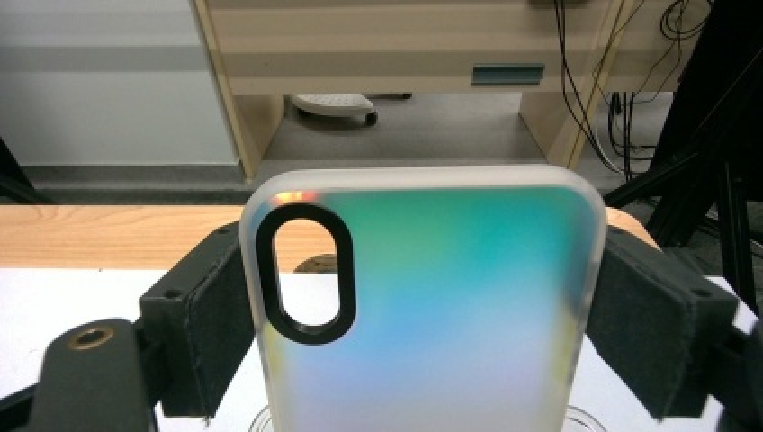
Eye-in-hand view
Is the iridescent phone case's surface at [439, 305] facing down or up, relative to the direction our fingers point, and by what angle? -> down by 4°
